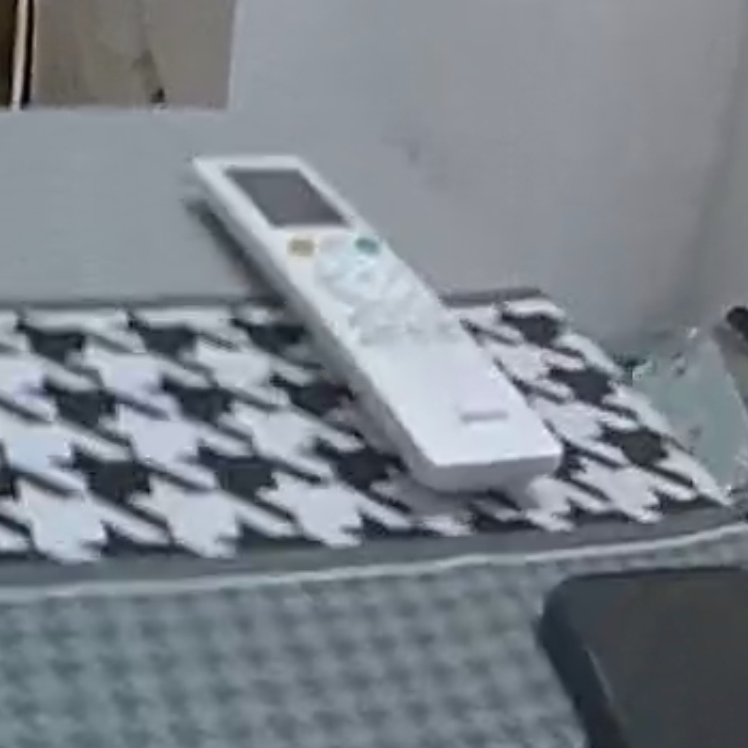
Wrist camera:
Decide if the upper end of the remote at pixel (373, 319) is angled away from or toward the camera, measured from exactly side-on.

away from the camera

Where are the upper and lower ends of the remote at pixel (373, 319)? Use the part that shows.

(210, 140) and (522, 509)

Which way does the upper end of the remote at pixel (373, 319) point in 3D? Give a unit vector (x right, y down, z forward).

(-0.45, -0.53, 0.72)

